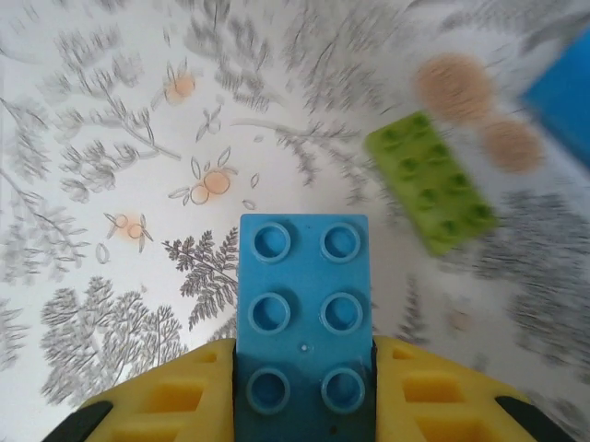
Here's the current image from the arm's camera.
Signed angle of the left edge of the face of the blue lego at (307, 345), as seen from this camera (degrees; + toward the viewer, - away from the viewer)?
2
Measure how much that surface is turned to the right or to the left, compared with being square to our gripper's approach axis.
0 degrees
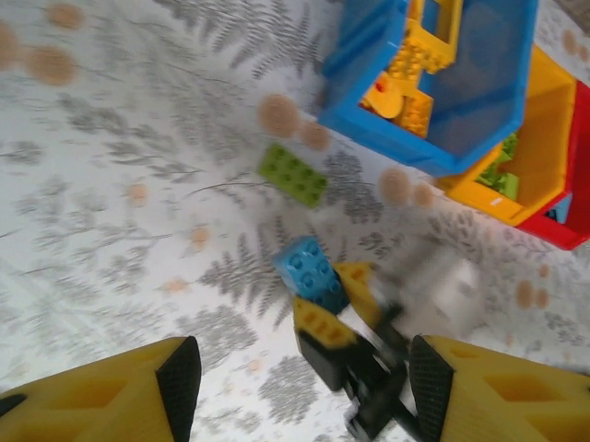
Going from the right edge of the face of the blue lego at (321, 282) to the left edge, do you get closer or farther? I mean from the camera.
closer
